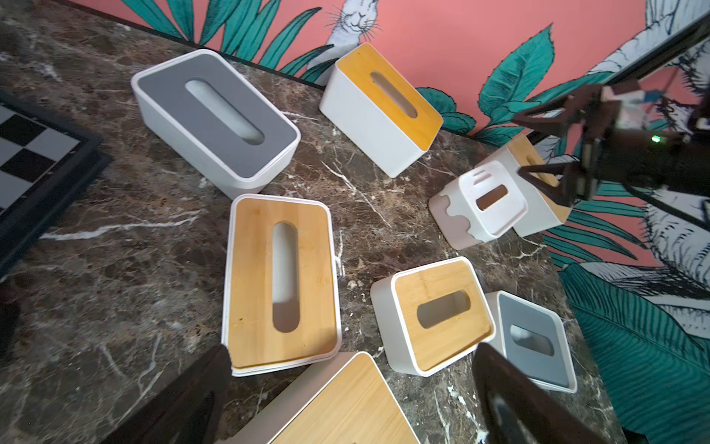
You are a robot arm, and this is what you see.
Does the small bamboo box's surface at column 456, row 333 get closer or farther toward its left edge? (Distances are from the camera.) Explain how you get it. Normal (right, down, forward): (0.46, -0.37, -0.81)
Result: closer
